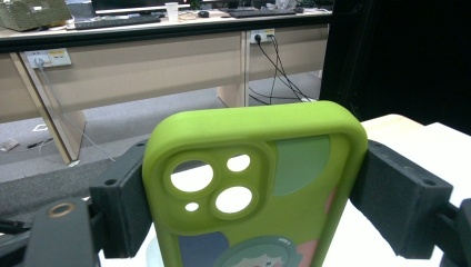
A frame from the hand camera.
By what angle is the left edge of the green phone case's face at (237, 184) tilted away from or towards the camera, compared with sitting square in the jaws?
Towards by 10°.
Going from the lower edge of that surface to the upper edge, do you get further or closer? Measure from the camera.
Closer.
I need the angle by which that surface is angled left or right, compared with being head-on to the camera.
Right by 14°.
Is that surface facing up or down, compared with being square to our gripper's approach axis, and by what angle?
Down by 11°.
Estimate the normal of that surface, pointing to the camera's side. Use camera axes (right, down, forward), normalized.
x=0.18, y=0.47, z=-0.87
